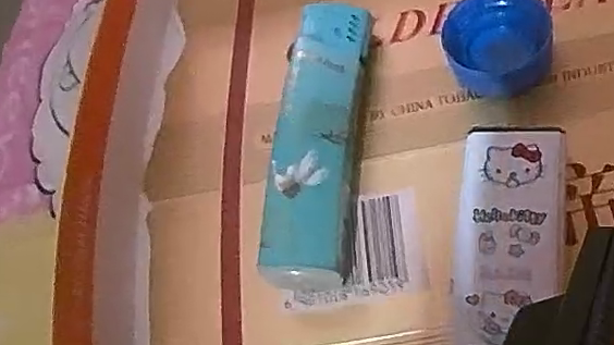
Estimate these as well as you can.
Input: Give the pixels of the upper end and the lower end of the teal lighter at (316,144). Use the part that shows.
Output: (340,2) and (304,287)
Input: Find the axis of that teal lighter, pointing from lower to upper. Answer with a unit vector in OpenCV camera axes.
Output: x=0.12, y=-0.89, z=0.43
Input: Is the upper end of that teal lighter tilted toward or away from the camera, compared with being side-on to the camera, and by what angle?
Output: 29° away
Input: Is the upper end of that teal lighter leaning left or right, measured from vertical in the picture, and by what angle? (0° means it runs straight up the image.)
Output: 7° right
